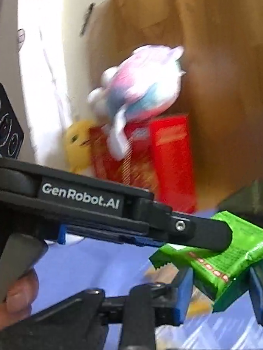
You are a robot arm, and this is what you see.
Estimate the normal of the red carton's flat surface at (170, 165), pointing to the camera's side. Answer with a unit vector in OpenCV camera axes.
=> (0.62, 0.05, -0.79)
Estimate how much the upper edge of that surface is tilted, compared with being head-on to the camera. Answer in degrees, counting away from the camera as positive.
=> -3
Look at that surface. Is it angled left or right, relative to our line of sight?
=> right
